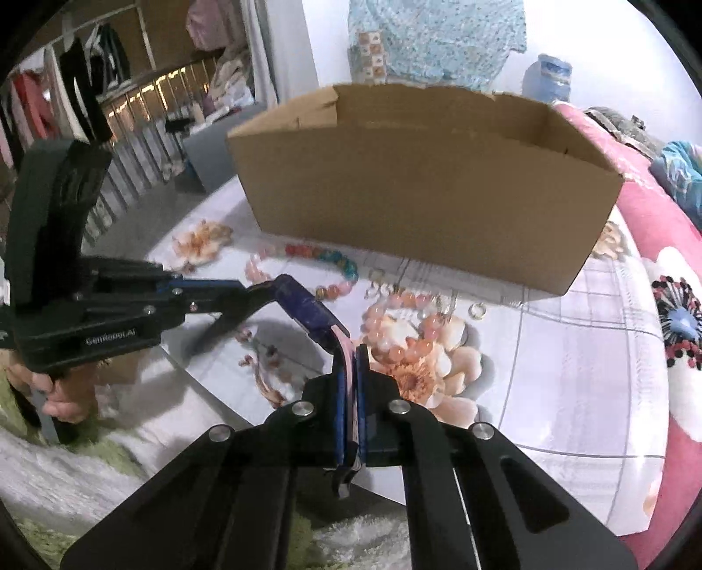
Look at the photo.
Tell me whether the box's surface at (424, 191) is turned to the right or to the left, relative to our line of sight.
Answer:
to the left
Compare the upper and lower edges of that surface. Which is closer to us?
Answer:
the upper edge
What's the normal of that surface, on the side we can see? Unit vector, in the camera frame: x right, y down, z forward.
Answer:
x=-0.40, y=0.75, z=-0.52
